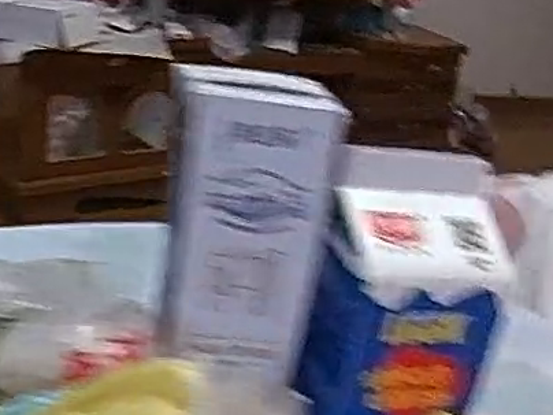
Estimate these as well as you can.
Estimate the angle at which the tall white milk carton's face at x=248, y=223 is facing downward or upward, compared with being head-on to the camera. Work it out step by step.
Normal (right, down, forward): [0.22, 0.39, -0.89]
Result: 25 deg down
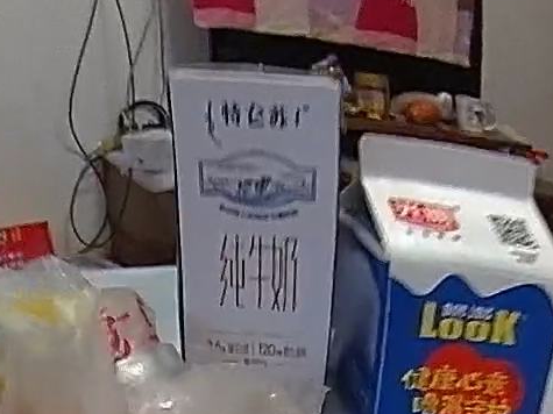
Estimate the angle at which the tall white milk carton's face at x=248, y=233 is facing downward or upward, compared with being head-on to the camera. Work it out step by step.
Normal (right, down, forward): [0.07, 0.21, -0.97]
Result: 14 deg down
